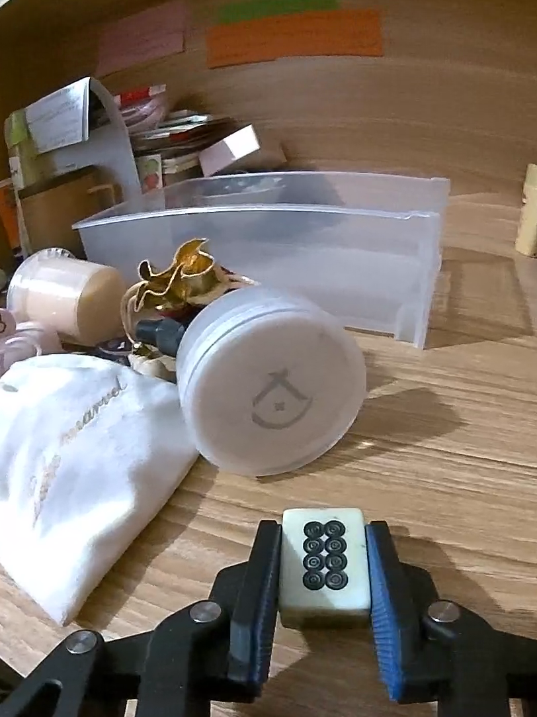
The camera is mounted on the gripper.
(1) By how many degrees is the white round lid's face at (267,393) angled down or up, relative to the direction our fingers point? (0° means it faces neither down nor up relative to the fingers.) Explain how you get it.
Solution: Normal (right, down, forward): [0.31, 0.40, -0.87]
Fingers: [0.13, -0.08, 0.99]
Result: 21° down.
